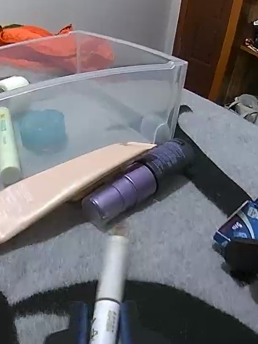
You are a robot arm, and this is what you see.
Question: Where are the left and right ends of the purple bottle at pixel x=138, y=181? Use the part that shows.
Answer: x=89, y=220 and x=188, y=143

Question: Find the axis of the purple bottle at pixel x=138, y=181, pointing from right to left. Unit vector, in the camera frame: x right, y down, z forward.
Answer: (-0.70, 0.52, -0.50)

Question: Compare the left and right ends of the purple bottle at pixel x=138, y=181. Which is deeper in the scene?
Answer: Right

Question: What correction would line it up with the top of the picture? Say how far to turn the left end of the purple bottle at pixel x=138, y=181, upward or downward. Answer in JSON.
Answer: {"turn": "up", "degrees": 38}

